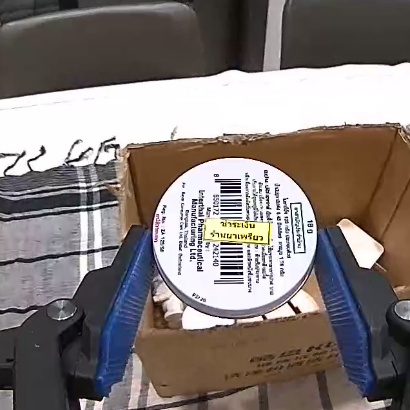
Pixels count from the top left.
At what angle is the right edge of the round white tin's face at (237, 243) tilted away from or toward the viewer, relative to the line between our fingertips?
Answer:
Toward the viewer by 1°
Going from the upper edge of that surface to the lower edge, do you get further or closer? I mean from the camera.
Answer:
Closer
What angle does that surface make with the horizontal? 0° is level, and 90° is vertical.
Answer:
18°
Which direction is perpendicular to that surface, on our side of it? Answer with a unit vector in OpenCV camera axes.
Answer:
[-0.07, -0.39, -0.92]
